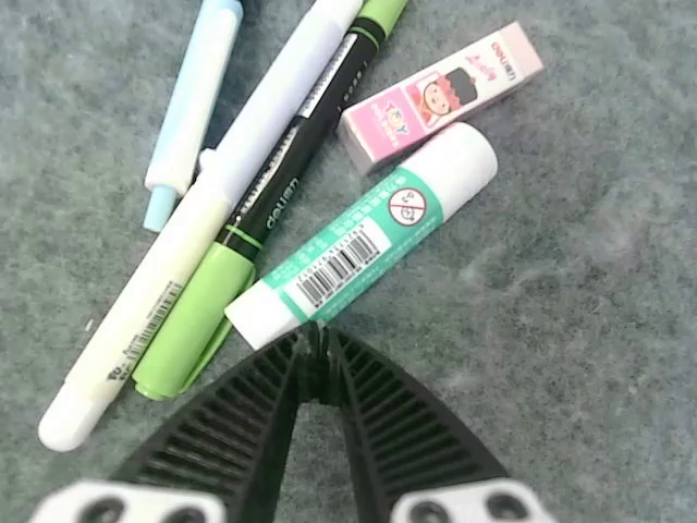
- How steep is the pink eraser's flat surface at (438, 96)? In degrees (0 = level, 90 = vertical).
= 2°
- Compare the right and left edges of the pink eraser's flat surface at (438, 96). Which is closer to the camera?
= Left
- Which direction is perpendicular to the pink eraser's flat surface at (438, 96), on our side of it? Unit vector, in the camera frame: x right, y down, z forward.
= [0.19, -0.05, -0.98]
